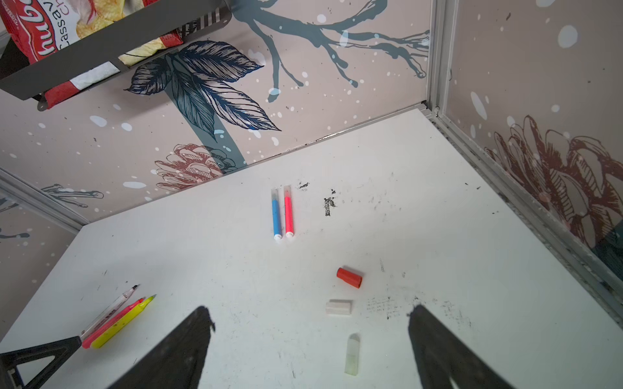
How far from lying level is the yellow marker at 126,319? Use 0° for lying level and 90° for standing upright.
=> 1°
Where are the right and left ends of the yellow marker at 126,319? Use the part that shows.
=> 155,294 and 92,348
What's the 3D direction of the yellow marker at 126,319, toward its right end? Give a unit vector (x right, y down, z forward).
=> [0.74, -0.62, 0.27]
